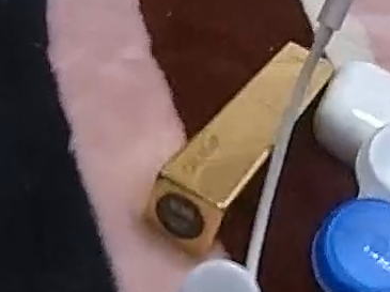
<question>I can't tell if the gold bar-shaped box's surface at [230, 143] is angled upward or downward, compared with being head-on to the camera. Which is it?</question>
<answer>Up.</answer>
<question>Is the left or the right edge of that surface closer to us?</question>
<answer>Left.</answer>
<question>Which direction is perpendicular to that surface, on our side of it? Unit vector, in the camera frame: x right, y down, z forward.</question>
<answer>x=0.25, y=-0.70, z=-0.67</answer>
